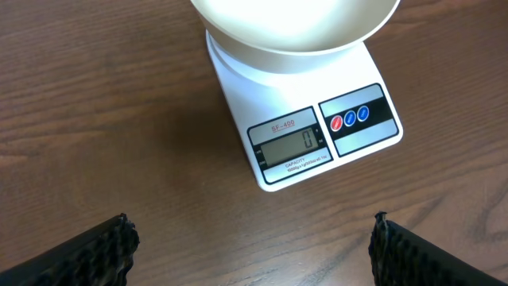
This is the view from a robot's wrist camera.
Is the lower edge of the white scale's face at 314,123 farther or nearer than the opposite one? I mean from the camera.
Nearer
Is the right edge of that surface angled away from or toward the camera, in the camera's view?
Away from the camera
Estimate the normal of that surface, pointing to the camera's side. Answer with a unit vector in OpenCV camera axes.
x=0.08, y=-0.13, z=-0.99
